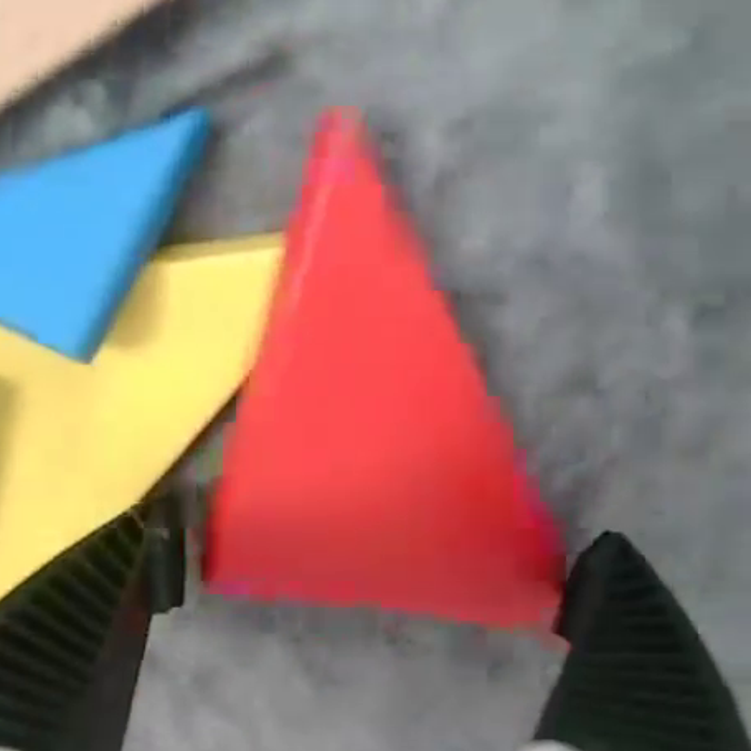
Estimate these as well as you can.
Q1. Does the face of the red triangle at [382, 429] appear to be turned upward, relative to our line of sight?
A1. No.

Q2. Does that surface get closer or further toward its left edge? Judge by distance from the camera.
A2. Closer.

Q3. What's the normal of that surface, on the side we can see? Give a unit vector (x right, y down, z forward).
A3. [0.23, 0.42, -0.88]

